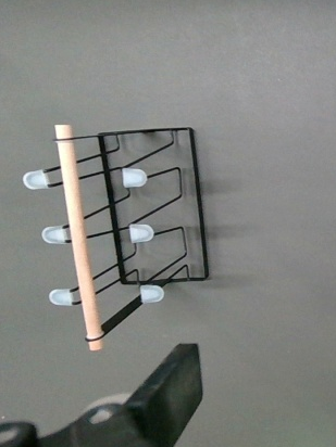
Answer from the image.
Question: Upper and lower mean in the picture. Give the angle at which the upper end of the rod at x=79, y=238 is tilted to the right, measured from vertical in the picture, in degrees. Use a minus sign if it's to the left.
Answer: -8

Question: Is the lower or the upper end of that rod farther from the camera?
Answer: lower

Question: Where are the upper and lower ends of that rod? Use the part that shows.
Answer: x=62, y=125 and x=96, y=350

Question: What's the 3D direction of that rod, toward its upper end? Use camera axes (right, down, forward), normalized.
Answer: (-0.10, -0.97, -0.22)

